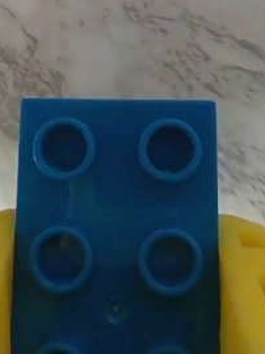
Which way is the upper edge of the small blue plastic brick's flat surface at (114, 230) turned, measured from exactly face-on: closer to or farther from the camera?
Closer.
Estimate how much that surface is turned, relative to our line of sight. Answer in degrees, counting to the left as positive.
3
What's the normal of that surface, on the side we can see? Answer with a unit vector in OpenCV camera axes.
x=-0.02, y=0.09, z=-1.00
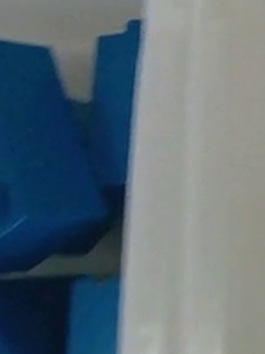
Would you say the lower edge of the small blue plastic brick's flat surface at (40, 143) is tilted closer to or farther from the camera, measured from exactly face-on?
Closer.
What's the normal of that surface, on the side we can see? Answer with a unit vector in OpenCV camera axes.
x=0.46, y=-0.45, z=-0.76
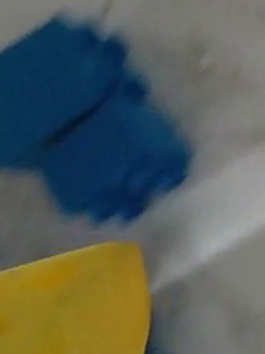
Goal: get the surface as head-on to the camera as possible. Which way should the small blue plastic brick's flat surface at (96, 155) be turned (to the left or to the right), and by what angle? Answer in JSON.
{"turn": "right", "degrees": 29}
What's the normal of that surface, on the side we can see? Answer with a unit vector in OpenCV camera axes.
x=-0.45, y=-0.06, z=-0.89
